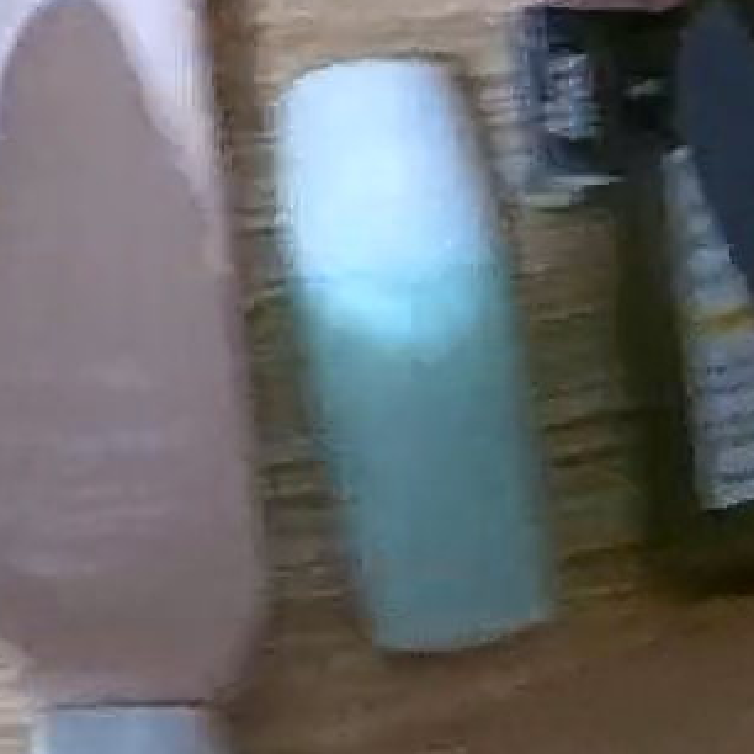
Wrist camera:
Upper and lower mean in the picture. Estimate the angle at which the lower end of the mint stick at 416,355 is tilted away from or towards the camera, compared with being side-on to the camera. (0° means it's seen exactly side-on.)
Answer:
15 degrees towards the camera.
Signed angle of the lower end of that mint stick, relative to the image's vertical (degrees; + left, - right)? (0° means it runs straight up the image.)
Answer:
-10
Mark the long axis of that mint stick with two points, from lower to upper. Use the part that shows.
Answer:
468,650 and 362,57
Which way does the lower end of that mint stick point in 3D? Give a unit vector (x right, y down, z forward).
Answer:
[0.16, 0.96, -0.24]
